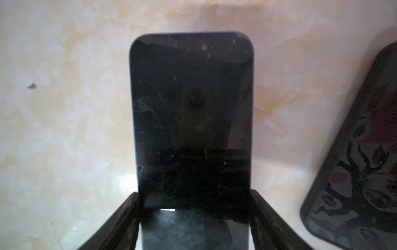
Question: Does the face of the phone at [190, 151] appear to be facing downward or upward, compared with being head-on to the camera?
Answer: Downward.

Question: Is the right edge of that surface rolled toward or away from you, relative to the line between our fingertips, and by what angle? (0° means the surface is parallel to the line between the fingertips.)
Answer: 3° toward me.

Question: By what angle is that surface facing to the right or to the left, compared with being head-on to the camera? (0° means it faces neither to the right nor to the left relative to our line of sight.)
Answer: 4° to the left.

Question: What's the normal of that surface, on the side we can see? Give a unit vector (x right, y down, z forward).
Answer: (-0.01, 0.13, -0.99)

